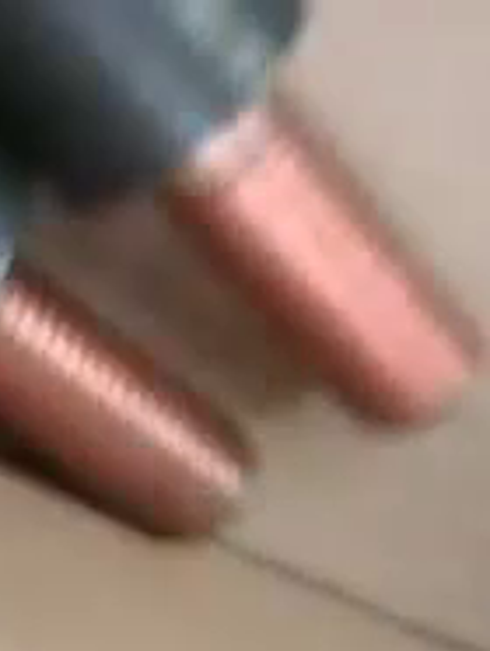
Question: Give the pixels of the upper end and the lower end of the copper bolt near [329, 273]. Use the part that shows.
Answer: [218, 133] and [441, 415]

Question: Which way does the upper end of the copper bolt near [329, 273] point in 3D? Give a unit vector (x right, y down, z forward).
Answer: [-0.53, -0.66, -0.53]

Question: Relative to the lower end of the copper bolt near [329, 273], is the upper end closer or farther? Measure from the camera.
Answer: Closer

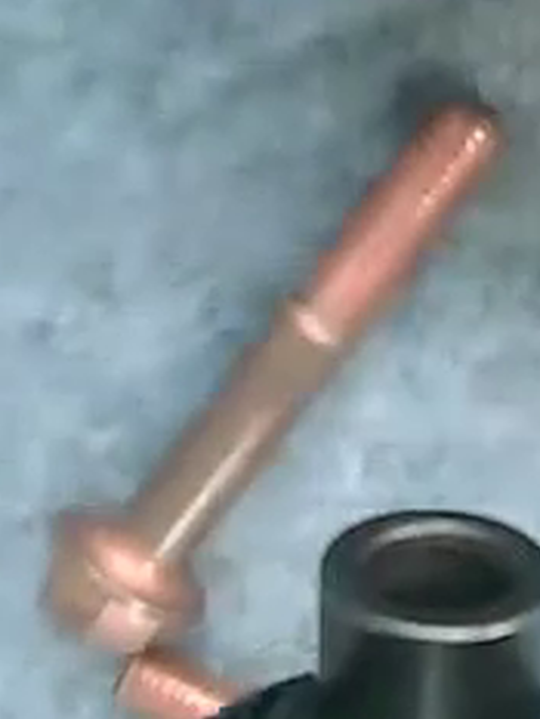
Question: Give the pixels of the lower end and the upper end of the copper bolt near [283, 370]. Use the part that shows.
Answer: [78, 636] and [482, 109]

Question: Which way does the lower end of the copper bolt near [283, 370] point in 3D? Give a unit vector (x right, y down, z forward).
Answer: [-0.59, 0.77, 0.24]

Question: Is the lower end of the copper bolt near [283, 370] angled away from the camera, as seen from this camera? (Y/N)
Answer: Y

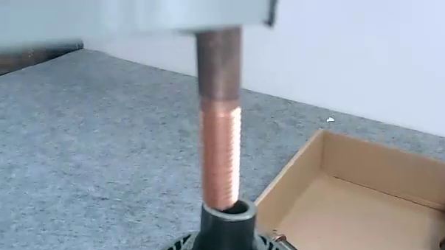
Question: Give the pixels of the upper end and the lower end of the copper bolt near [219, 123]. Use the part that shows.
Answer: [217, 27] and [221, 209]

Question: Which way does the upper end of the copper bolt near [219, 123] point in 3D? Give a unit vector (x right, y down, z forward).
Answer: [-0.01, -0.90, -0.44]

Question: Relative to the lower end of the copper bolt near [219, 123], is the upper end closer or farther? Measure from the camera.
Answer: Closer

